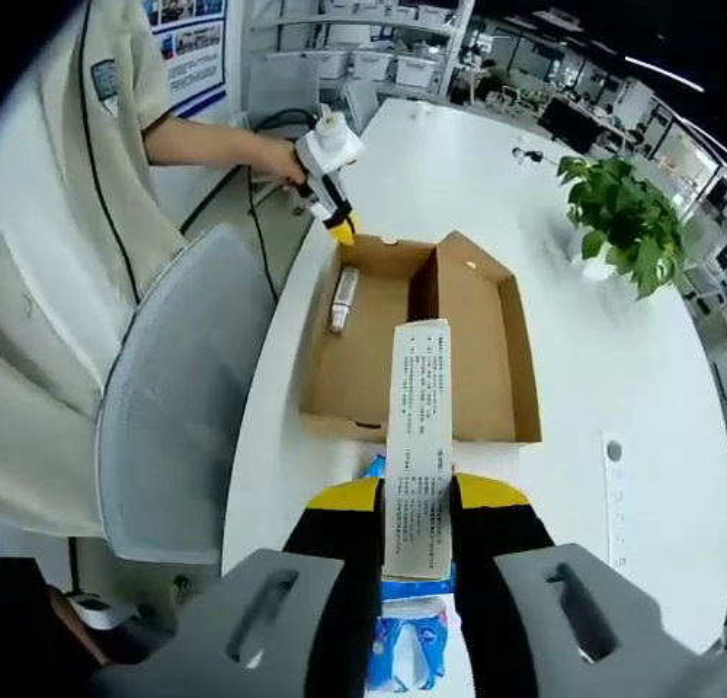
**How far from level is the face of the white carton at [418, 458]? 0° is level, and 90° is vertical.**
17°

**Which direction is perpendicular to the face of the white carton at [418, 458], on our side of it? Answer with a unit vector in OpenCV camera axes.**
(-0.26, -0.46, -0.85)

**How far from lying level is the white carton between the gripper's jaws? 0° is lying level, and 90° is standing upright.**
3°

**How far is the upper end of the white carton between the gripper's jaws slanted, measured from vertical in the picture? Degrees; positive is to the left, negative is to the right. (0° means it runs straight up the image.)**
-1

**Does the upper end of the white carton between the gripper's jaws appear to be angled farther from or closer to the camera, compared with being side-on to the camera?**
farther

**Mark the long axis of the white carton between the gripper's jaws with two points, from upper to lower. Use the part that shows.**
[421, 320] and [417, 577]

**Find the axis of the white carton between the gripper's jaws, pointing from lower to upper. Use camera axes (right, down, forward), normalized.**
(0.10, -0.89, 0.45)

